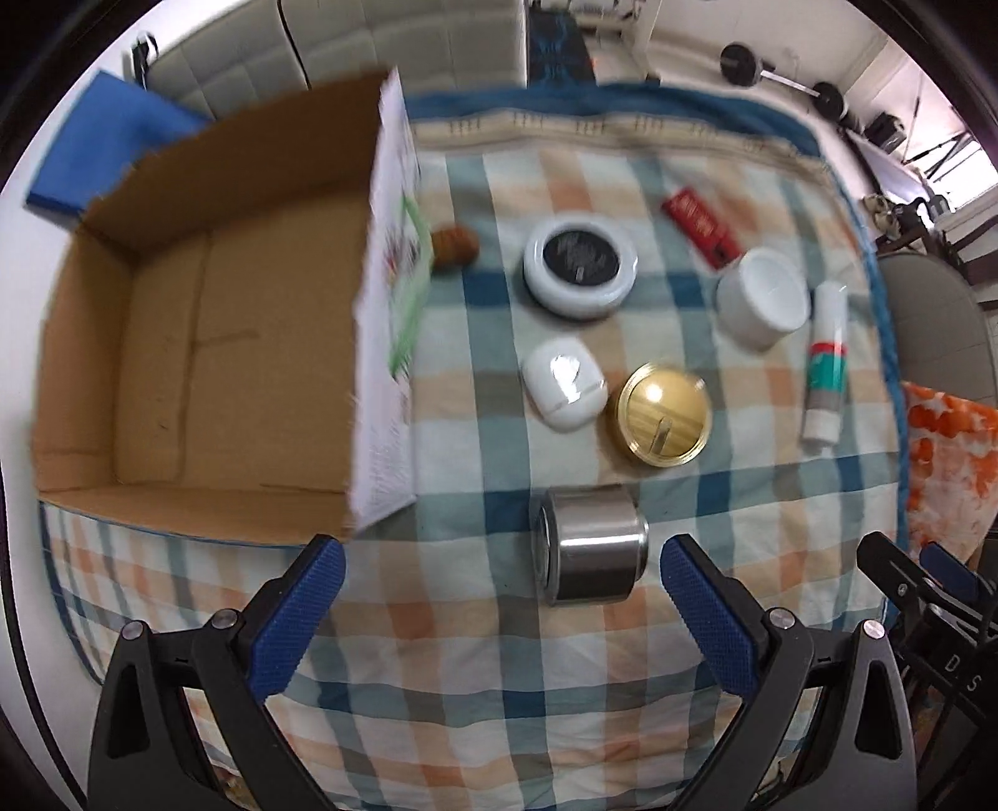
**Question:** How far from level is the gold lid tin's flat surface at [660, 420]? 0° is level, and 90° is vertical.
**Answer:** 5°

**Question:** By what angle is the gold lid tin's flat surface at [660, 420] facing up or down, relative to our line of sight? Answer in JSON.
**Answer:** {"direction": "up", "degrees": 6}

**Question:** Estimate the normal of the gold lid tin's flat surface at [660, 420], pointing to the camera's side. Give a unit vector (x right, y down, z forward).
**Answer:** x=-0.07, y=-0.13, z=-0.99

